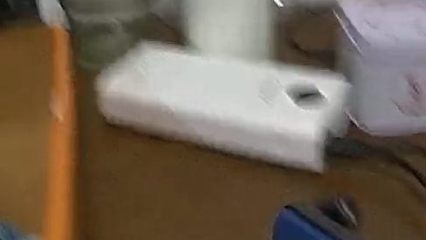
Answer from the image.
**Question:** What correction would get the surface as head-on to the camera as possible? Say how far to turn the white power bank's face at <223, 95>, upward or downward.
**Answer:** turn it 56 deg down

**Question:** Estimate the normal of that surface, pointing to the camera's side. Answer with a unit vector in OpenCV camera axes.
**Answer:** [-0.08, -0.81, -0.58]

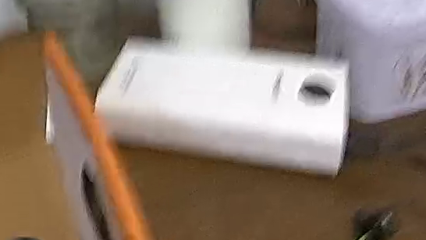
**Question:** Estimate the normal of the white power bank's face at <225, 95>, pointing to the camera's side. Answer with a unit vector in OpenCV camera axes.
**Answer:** [-0.03, -0.74, -0.67]

